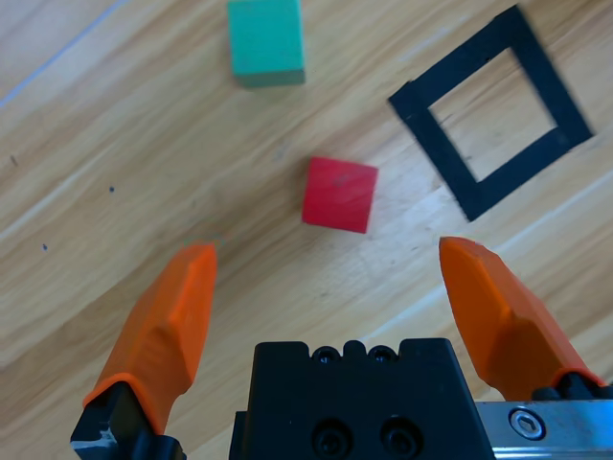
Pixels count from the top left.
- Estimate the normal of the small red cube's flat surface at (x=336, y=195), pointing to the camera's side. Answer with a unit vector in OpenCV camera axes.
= x=-0.04, y=0.15, z=-0.99
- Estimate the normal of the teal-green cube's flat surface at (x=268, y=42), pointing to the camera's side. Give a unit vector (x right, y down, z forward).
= x=-0.02, y=0.16, z=-0.99
